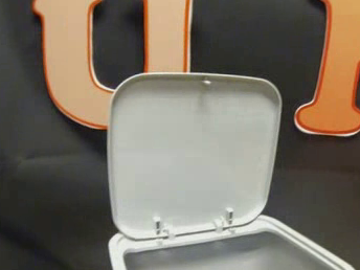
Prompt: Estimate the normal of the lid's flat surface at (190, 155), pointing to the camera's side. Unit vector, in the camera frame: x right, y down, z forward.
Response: x=0.32, y=0.20, z=-0.92

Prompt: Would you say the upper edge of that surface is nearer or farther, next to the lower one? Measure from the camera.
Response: Nearer.

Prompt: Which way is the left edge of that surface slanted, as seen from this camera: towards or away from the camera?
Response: Towards.

